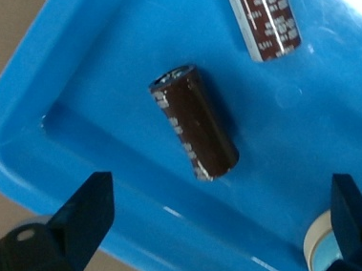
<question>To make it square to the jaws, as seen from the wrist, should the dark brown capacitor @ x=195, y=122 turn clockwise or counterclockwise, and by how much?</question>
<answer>turn it clockwise by 22°</answer>
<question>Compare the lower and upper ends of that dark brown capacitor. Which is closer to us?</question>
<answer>upper</answer>
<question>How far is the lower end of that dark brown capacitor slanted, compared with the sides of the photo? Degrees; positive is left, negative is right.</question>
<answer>-25</answer>
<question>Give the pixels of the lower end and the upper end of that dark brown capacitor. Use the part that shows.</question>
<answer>x=221, y=176 and x=170, y=70</answer>
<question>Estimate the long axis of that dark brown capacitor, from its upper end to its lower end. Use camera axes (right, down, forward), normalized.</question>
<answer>[0.43, 0.84, 0.32]</answer>
